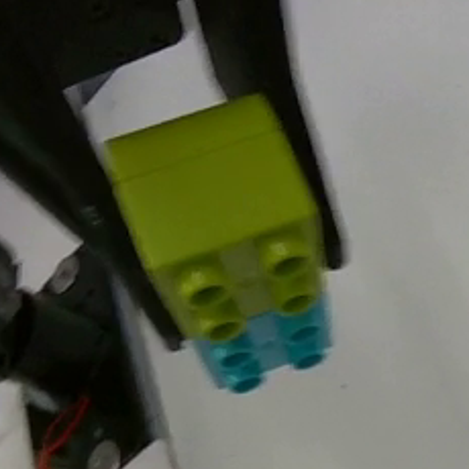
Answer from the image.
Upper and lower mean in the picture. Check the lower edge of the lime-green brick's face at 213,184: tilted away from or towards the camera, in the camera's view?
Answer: towards
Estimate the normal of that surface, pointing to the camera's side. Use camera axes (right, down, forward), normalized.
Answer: (-0.19, -0.56, -0.81)
